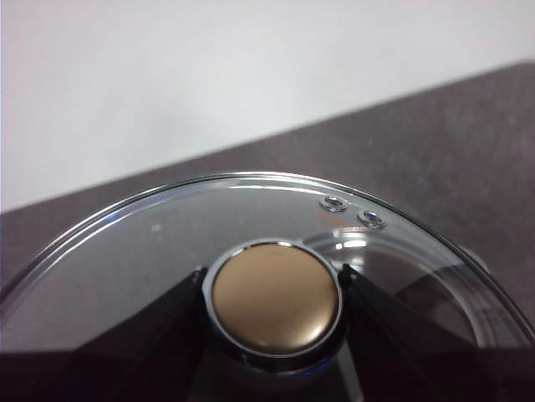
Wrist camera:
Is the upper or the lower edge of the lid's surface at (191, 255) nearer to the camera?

the lower edge

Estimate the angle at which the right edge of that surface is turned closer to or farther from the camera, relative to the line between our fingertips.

farther from the camera by 3 degrees

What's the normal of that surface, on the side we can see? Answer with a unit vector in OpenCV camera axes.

[0.03, -0.60, -0.80]

